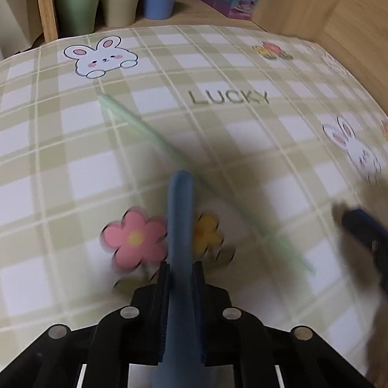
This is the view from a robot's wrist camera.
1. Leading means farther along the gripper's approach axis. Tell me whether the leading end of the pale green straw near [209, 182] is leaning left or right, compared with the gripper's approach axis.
left
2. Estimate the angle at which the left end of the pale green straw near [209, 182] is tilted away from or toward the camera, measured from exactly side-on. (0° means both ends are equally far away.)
13 degrees away
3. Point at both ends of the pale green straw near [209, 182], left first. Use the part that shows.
[98, 95] and [312, 276]
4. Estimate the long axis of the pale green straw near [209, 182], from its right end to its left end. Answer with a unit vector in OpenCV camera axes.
[-0.75, -0.65, 0.16]
